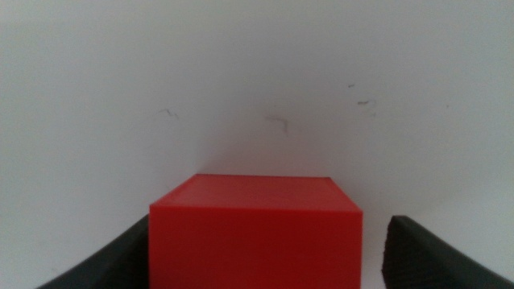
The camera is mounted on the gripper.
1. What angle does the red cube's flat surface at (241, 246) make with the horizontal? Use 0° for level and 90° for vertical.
1 degree
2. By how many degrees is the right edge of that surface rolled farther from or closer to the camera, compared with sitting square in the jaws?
1 degree farther from the camera
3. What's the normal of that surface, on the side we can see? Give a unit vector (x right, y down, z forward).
[0.01, 0.06, -1.00]
